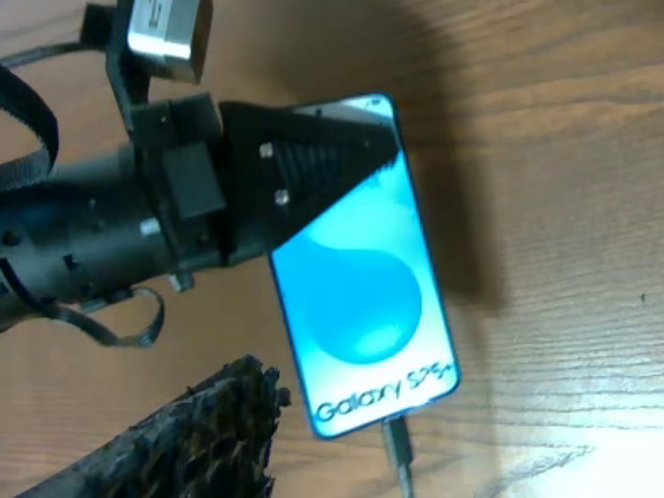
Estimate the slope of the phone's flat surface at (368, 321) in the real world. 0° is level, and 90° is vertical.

42 deg

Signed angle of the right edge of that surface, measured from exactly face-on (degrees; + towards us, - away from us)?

-7

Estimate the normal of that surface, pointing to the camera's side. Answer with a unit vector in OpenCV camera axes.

[0.06, -0.04, -1.00]

